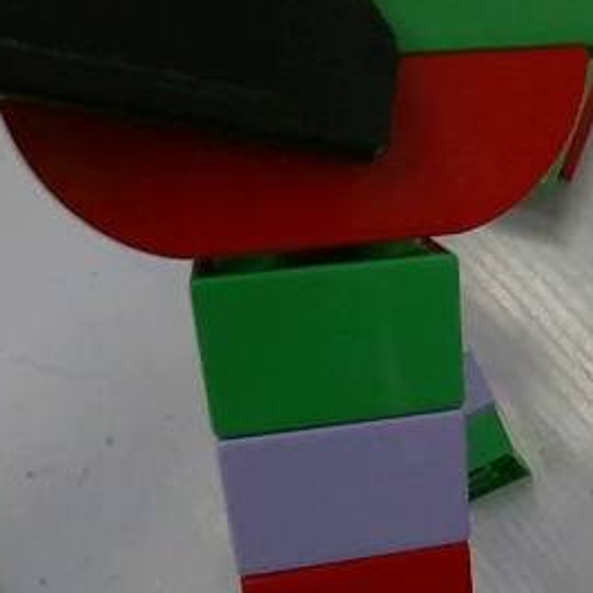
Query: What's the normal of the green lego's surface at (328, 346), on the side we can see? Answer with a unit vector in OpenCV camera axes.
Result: (0.06, 0.21, -0.98)
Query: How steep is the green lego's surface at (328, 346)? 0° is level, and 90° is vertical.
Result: 41°
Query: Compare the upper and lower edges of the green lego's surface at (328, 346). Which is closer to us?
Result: Upper
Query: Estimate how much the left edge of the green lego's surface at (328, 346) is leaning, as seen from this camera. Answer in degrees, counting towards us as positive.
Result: 5
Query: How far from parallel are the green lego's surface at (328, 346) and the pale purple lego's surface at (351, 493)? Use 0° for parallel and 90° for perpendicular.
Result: 2°
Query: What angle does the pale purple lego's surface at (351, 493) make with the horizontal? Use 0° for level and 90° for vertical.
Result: 39°
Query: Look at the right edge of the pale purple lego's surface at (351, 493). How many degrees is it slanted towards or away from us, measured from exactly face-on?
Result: Away by 6°
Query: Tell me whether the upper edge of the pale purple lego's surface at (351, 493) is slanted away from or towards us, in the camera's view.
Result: Towards
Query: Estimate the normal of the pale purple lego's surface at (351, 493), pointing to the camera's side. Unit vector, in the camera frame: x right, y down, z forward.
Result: (0.04, 0.18, -0.98)
